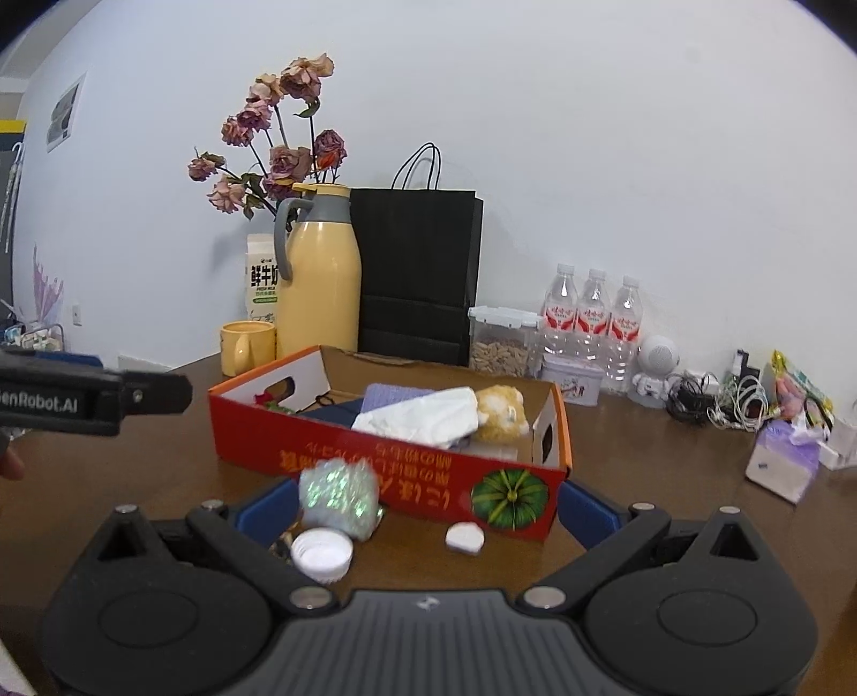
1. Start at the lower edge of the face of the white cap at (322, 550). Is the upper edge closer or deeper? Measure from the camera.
Deeper
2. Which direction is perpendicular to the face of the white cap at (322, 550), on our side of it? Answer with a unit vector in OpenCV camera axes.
x=0.09, y=-0.95, z=-0.29
